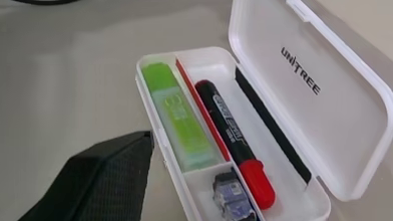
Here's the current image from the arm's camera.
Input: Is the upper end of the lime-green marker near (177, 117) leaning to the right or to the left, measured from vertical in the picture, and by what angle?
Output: left by 25°
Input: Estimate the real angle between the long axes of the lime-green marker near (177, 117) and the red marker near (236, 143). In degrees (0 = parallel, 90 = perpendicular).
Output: 1°
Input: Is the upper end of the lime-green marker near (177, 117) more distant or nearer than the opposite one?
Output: more distant
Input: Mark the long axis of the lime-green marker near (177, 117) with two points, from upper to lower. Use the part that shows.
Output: (152, 64) and (201, 170)
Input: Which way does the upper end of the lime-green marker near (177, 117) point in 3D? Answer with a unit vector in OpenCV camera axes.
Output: (-0.34, -0.67, 0.66)
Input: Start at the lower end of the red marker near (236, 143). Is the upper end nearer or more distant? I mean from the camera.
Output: more distant
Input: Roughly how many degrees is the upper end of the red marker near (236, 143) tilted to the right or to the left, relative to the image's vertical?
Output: left by 30°
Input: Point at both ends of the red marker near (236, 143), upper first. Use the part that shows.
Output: (201, 81) and (271, 205)
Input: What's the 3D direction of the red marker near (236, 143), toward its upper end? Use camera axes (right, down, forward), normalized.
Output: (-0.34, -0.66, 0.67)
